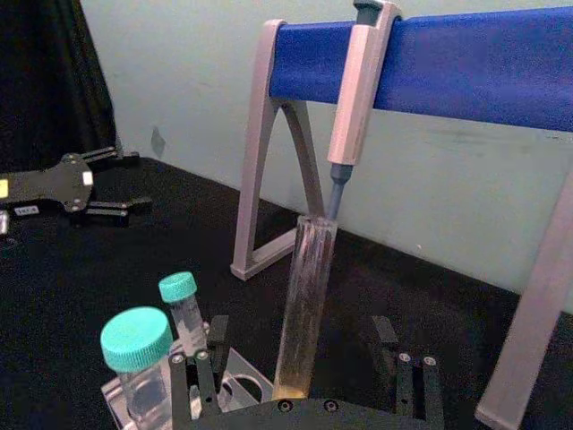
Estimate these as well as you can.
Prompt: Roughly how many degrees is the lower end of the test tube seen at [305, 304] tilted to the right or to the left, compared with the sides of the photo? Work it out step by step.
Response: Ends: lower [288, 402]; upper [320, 217]
Result: 10 degrees to the left

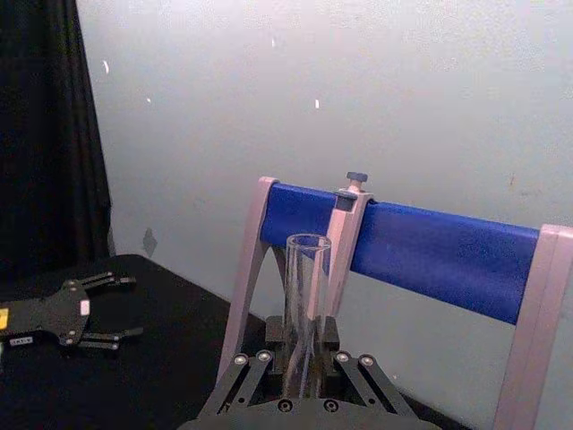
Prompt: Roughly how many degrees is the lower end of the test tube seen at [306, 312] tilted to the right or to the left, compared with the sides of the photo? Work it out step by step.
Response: Ends: lower [301, 398]; upper [310, 234]
Result: 3 degrees to the left

